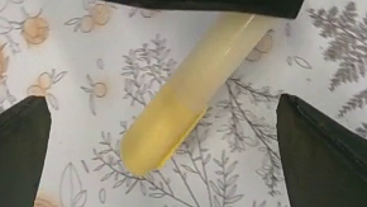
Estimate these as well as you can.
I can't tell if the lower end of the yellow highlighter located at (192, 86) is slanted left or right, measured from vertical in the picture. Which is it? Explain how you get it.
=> Ends: lower (131, 172); upper (253, 2)
Result: Left
